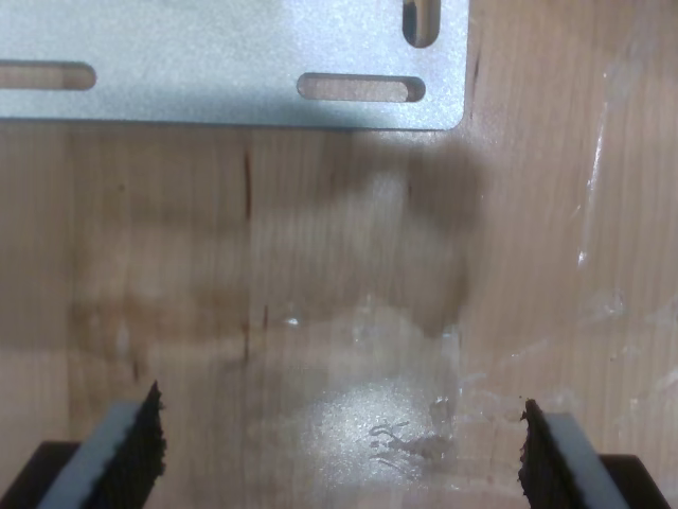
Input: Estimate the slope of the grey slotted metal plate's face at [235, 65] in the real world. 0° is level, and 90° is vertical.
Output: 1 deg
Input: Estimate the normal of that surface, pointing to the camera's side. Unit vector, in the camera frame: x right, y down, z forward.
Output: [0.14, 0.18, -0.97]
